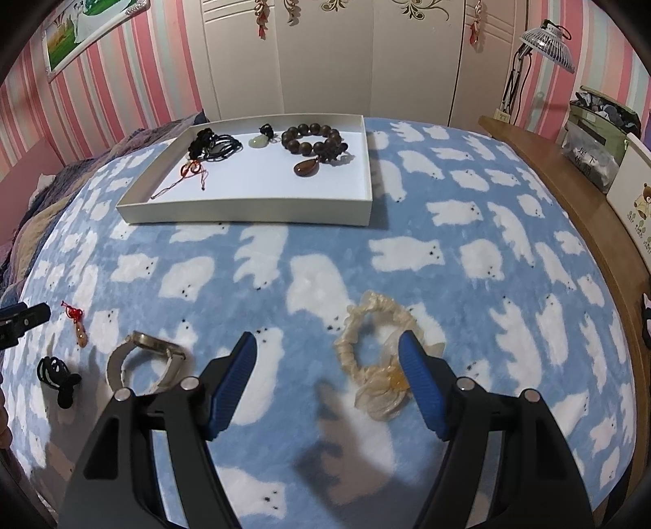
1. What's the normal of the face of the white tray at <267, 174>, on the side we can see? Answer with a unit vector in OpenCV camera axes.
(-0.01, -0.57, -0.82)
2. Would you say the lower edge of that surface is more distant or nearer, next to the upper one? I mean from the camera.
Nearer
